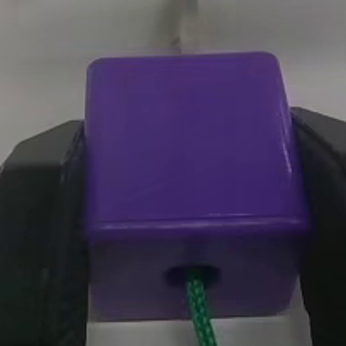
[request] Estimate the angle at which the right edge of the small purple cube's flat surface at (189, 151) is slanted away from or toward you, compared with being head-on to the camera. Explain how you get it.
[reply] Normal (right, down, forward): (0.00, -0.54, -0.84)
Result: away by 1°
